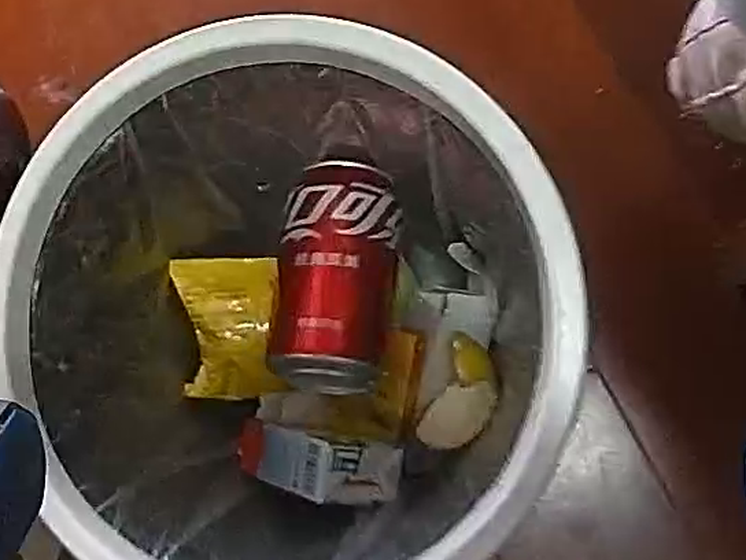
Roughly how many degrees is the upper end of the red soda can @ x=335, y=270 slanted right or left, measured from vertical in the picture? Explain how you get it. Ends: upper x=351, y=143; lower x=321, y=396
Result: right by 7°
